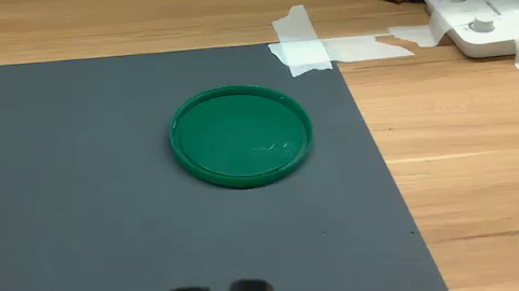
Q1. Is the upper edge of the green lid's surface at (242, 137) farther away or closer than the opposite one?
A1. Farther away.

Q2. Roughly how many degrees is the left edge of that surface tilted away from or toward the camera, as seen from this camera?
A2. 0 degrees.

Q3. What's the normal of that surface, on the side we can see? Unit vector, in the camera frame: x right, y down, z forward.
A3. (0.02, -0.76, -0.65)

